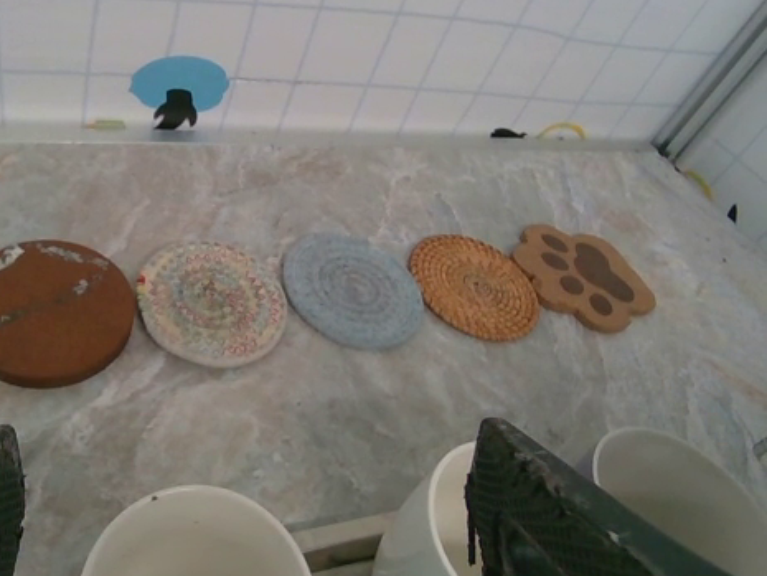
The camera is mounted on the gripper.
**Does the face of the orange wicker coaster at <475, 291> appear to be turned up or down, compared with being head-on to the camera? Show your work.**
Normal (right, down, forward): x=0.36, y=-0.63, z=-0.68
Result: up

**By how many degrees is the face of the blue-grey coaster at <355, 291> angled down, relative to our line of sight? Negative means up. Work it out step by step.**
Normal (right, down, forward): x=0.36, y=-0.64, z=-0.68
Result: -42

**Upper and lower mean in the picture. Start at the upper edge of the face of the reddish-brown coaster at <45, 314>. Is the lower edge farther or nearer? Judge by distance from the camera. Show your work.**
Normal (right, down, forward): x=0.37, y=-0.64, z=-0.68
Result: nearer

